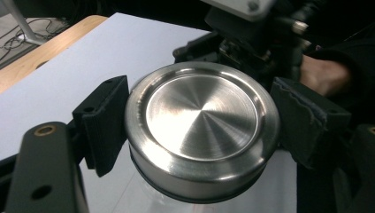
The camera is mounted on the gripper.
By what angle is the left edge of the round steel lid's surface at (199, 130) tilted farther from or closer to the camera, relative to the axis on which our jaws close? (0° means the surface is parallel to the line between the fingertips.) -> 1° closer
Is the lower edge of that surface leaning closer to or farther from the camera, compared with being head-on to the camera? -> closer
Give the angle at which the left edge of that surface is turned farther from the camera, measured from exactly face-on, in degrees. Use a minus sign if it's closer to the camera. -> -5
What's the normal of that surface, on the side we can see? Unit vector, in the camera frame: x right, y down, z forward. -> (0.02, -0.63, -0.78)
